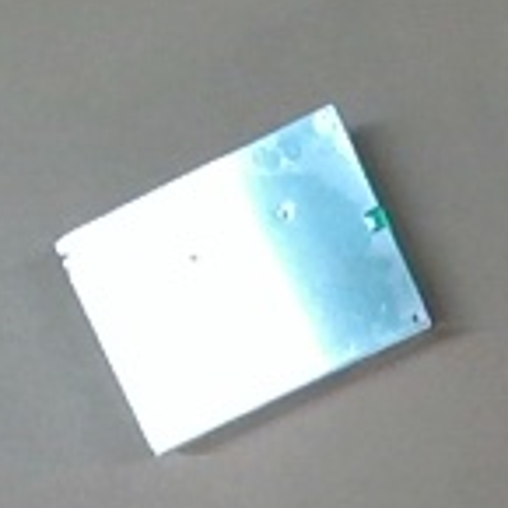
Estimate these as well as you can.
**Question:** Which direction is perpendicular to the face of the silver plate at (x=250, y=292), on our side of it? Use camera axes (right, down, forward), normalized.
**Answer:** x=-0.16, y=-0.08, z=-0.98

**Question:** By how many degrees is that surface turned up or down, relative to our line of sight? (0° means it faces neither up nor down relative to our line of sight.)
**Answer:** Up by 3 degrees

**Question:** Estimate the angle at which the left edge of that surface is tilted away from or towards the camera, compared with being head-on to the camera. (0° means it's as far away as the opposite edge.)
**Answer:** Away by 9 degrees

